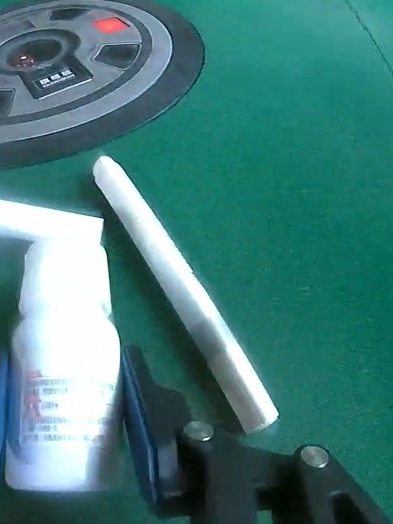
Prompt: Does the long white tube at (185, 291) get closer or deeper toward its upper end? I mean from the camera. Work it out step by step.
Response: Ends: upper (98, 159); lower (264, 428)
Axis, lower to upper (right, down, forward): x=-0.52, y=-0.76, z=0.39
Result: Deeper

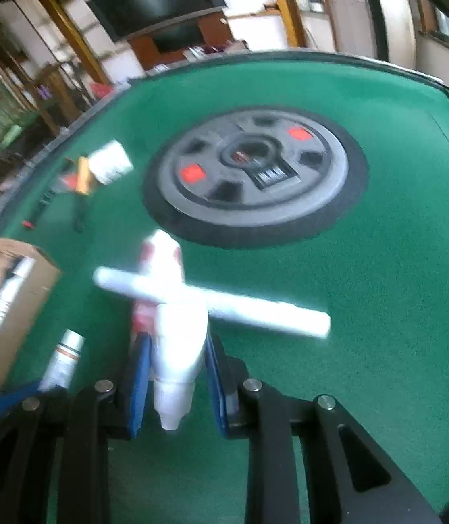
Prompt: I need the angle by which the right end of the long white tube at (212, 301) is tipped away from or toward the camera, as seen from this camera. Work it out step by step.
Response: Ends: right (330, 326); left (93, 273)
Axis, left to right (right, down, forward): x=0.97, y=0.19, z=-0.13
Result: Toward by 11°

